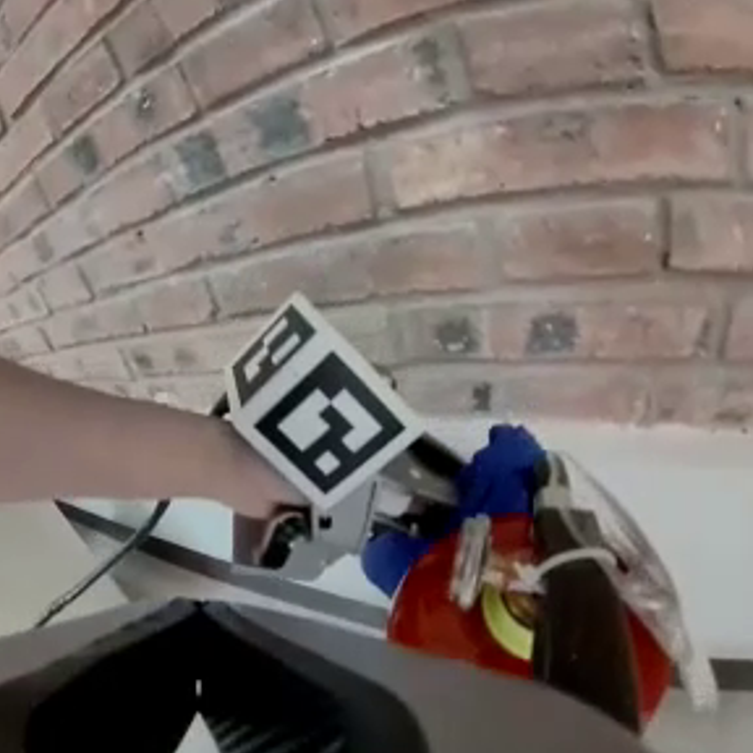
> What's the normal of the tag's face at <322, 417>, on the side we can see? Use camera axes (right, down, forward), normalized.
x=0.19, y=0.23, z=-0.96
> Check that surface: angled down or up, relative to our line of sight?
Down.
